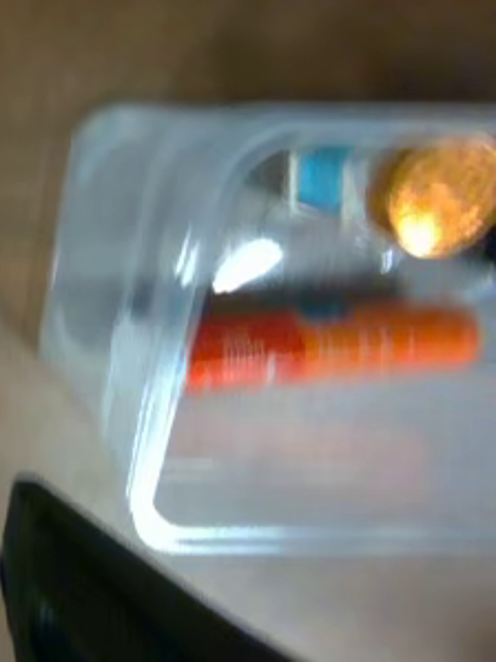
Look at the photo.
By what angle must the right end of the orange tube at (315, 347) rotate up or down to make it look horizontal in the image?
turn it down by 5 degrees

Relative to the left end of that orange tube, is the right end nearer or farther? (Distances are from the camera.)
farther

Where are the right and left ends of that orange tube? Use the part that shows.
(480, 332) and (182, 359)

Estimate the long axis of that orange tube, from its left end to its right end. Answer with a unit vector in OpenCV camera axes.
(0.79, -0.10, 0.61)

